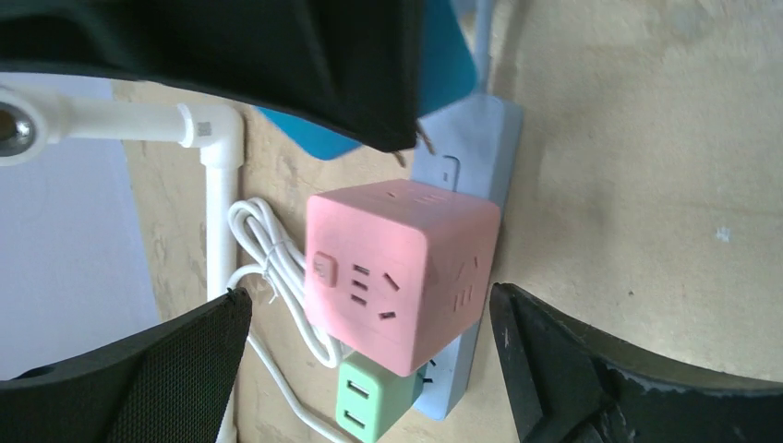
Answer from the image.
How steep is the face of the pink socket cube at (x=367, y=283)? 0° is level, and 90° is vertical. 2 degrees
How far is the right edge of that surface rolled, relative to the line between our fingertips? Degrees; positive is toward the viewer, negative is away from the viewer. 37
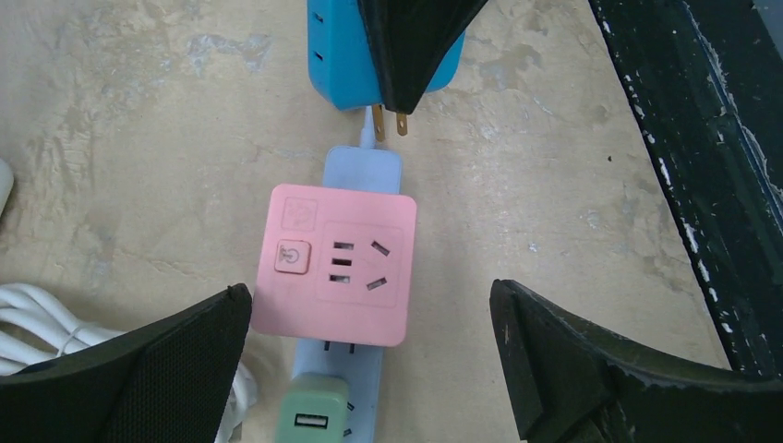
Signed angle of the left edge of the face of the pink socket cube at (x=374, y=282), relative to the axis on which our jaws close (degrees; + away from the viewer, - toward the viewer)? -1
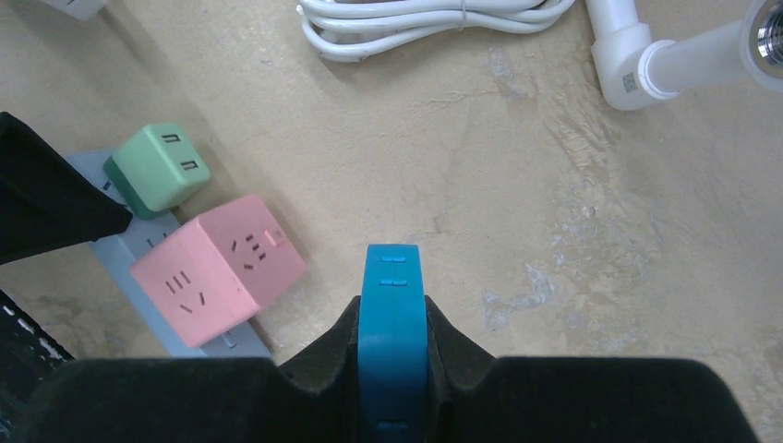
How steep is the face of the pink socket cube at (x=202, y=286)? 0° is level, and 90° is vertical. 20 degrees
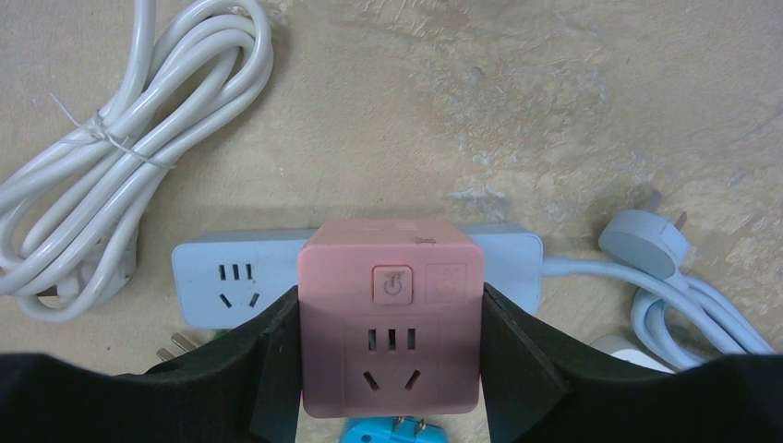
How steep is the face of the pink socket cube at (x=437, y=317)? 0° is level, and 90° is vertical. 7 degrees
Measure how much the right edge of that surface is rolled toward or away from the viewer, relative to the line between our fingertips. Away by 3 degrees
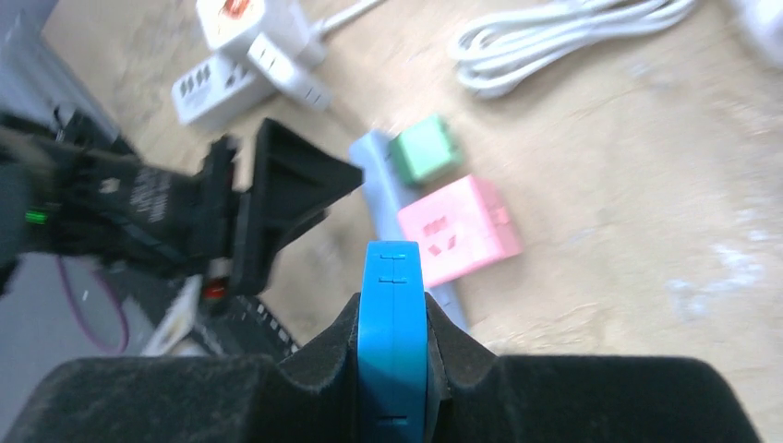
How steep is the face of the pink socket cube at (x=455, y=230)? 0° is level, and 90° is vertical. 10 degrees
